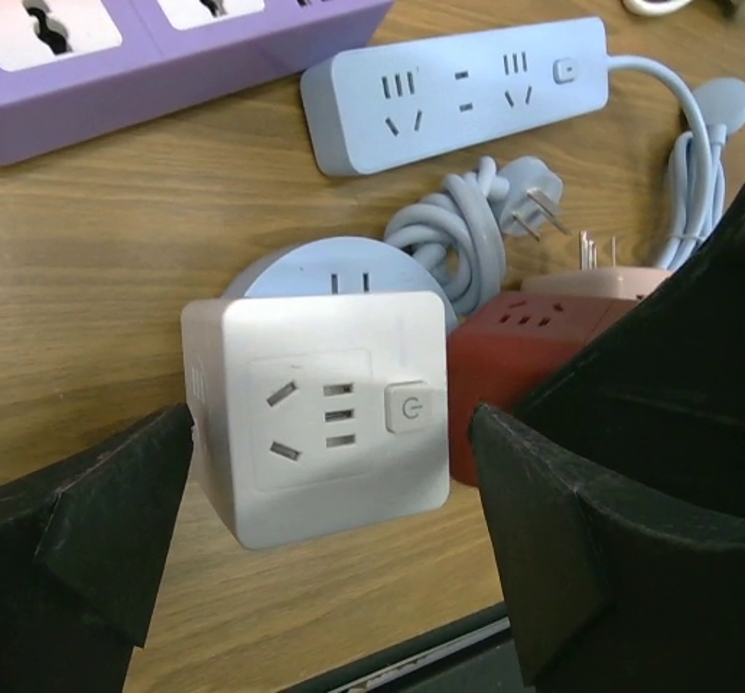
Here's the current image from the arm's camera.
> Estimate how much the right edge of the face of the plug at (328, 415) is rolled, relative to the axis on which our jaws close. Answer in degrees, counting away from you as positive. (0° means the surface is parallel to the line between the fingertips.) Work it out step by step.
Normal (right, down, forward): (0.44, 0.03, -0.90)
Line between the fingertips: (1.00, -0.01, 0.03)
Result: 25
